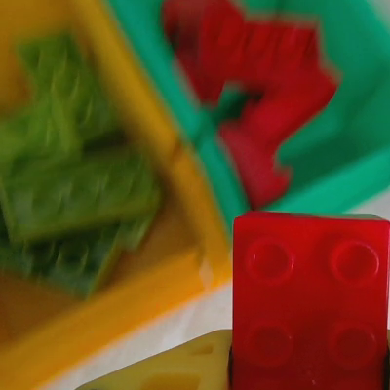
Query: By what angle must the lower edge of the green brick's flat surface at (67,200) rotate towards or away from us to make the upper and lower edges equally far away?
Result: Turn it 23° away from us
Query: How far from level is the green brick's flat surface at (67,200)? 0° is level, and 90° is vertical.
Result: 9°
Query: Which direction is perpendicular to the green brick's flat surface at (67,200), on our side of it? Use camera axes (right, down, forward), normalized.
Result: x=0.04, y=-0.39, z=-0.92
